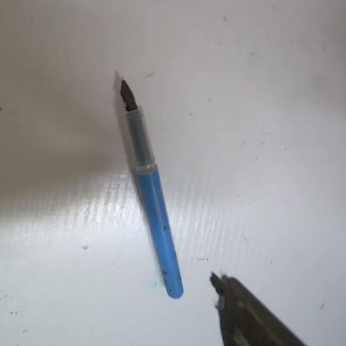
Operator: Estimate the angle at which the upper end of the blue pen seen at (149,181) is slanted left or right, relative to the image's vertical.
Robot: Left by 13°
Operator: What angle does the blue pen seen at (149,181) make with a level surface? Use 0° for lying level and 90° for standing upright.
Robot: 3°
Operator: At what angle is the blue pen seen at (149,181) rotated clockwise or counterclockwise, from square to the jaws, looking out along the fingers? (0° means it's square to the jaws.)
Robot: Counterclockwise by 15°
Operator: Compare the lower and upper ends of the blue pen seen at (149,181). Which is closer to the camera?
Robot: Upper
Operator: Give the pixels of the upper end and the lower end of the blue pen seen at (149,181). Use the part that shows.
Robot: (126,78) and (176,298)
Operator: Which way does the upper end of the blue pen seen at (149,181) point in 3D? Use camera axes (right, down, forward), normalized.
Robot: [-0.18, -0.90, -0.39]
